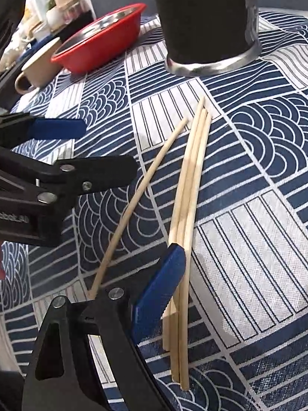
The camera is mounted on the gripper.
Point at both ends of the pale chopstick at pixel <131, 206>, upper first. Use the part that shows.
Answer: <186, 118> and <91, 300>
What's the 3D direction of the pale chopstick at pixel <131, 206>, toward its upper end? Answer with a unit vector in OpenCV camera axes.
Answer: x=0.47, y=-0.86, z=0.20
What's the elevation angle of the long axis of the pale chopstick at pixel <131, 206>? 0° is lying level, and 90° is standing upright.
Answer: 1°
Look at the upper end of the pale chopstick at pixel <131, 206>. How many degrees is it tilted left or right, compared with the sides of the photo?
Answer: Right by 28°
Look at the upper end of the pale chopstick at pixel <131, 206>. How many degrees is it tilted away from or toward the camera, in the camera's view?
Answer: Away from the camera by 10°
